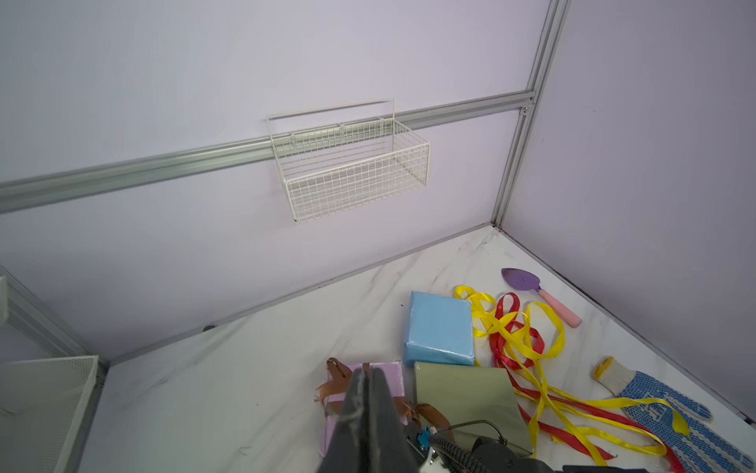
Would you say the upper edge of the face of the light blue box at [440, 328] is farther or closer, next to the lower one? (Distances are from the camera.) farther
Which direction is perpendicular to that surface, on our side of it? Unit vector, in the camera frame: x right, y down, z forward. (-0.01, -0.77, -0.63)
